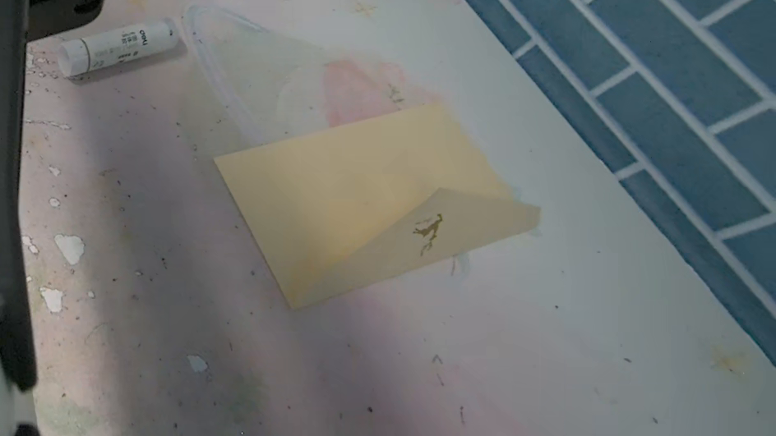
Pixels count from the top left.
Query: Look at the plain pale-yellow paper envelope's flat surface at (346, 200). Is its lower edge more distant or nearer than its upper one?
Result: Nearer
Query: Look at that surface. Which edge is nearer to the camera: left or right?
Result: Left
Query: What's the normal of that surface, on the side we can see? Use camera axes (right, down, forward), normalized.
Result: [0.58, -0.44, -0.69]
